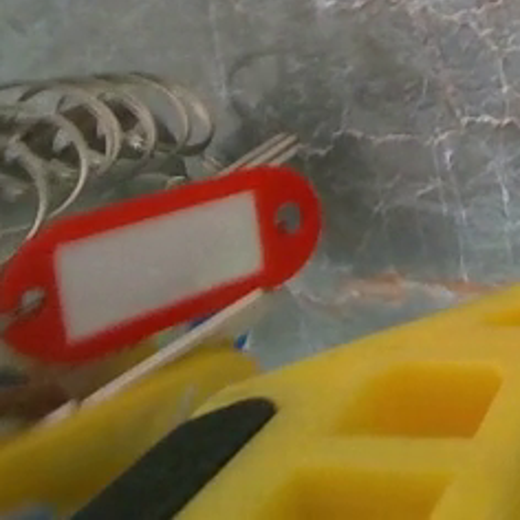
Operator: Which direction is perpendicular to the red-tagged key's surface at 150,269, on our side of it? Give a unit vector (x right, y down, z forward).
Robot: [0.39, 0.05, -0.92]
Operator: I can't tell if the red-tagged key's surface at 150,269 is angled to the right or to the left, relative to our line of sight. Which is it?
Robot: To the right.
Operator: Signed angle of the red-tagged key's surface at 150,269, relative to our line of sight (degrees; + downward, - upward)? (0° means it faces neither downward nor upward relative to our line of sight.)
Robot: 3
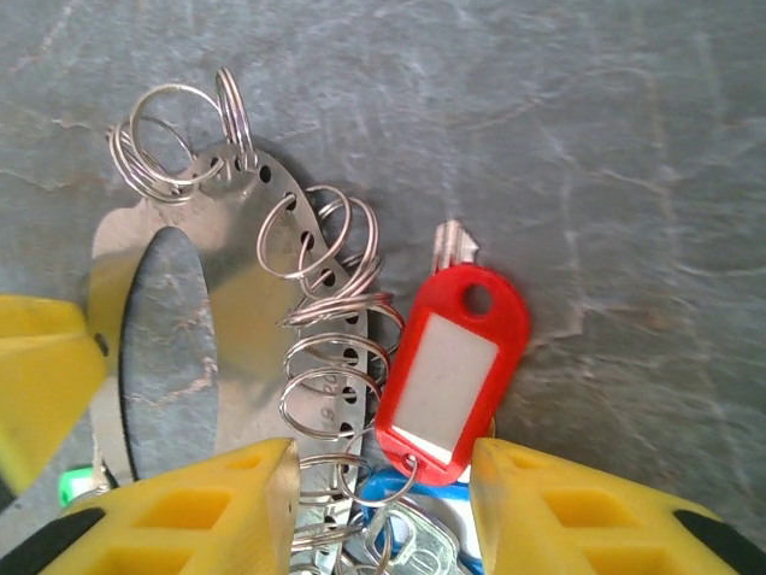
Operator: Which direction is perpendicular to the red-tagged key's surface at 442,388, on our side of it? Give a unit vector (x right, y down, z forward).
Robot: [-0.46, 0.14, -0.88]
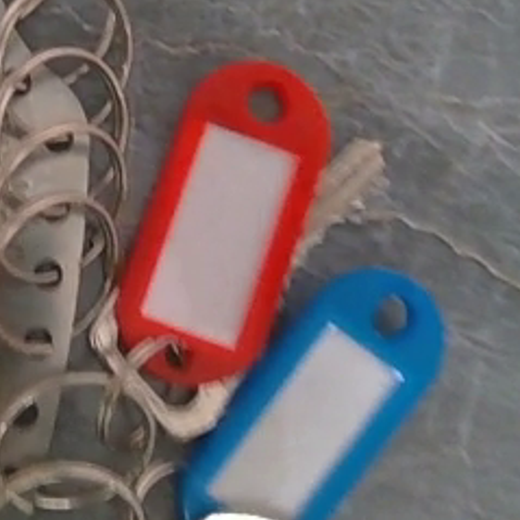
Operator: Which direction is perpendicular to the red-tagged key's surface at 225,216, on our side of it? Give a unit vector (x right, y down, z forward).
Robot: [0.30, -0.14, -0.94]
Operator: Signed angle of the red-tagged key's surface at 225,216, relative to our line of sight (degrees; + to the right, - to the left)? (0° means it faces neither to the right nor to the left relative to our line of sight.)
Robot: 16
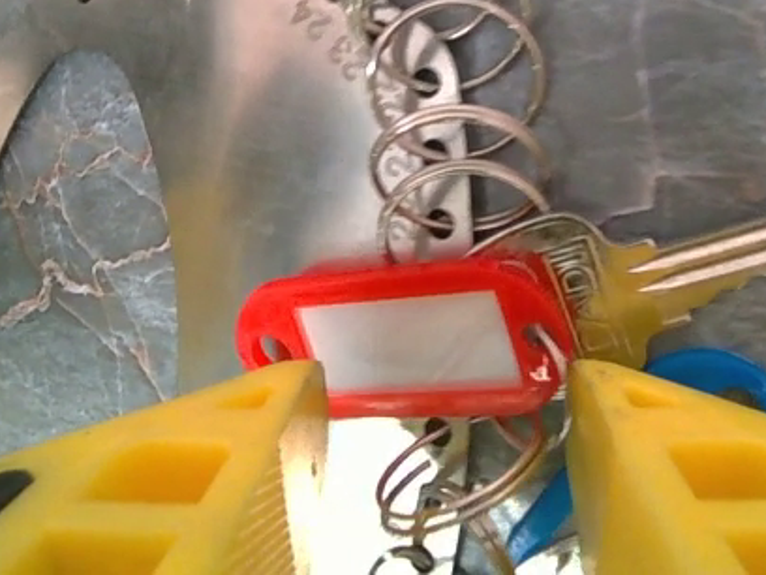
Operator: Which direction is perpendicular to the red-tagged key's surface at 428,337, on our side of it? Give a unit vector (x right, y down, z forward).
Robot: [-0.37, 0.40, -0.84]
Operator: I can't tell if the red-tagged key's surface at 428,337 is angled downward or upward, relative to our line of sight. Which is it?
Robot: Downward.
